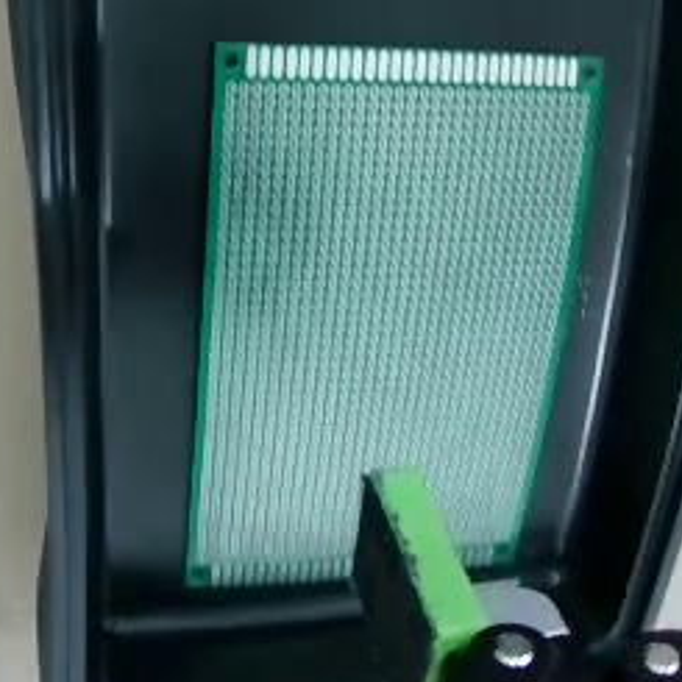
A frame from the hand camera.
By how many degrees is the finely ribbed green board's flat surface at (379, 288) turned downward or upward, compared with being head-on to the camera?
22° downward

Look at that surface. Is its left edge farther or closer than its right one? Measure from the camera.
closer

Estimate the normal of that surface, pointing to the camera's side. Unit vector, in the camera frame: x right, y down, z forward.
[0.27, 0.41, -0.87]

